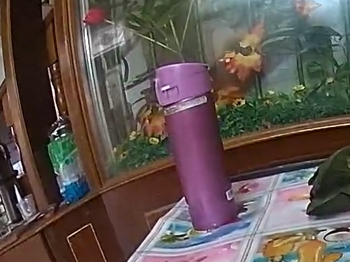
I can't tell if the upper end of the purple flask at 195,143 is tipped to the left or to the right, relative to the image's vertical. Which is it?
Left.
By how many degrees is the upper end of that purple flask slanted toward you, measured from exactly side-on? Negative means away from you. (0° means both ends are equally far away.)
8
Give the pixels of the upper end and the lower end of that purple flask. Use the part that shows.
179,60 and 216,227
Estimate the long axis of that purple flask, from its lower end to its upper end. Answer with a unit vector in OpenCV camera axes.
[-0.29, -0.95, -0.08]
